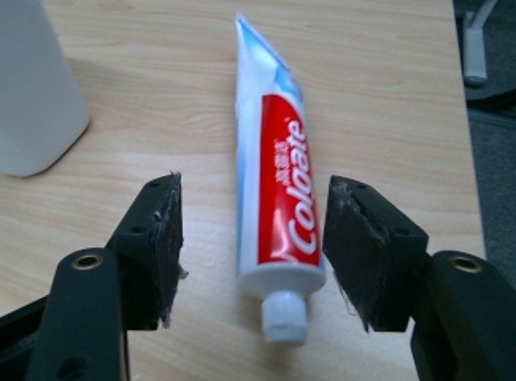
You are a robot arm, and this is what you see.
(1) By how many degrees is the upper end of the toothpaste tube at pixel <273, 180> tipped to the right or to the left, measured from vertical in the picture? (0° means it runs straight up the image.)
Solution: 6° to the left
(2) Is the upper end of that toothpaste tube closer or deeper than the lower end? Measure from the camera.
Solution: deeper
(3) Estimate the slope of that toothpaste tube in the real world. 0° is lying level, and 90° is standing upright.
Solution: 2°
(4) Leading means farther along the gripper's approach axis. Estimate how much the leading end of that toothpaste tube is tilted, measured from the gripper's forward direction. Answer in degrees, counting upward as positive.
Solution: 38
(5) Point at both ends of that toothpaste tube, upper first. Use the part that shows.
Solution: <254, 12> and <291, 345>
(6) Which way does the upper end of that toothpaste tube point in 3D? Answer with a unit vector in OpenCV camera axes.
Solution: (-0.06, -0.83, 0.56)
